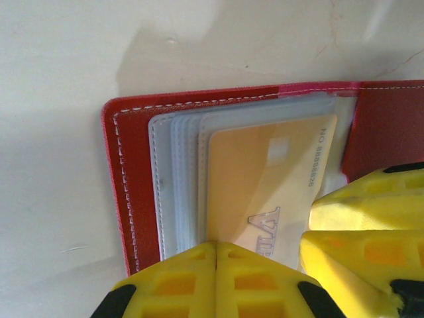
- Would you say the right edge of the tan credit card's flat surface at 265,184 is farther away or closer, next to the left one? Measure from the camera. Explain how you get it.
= Normal (right, down, forward): x=0.46, y=0.38, z=-0.80
Result: Farther away
